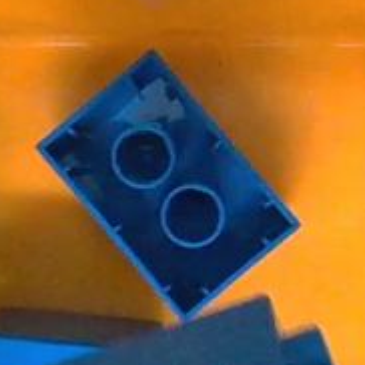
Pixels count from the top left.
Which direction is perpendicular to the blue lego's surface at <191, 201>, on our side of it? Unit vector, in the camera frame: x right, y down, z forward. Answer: (-0.05, 0.00, -1.00)
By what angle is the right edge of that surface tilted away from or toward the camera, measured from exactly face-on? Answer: 2° toward
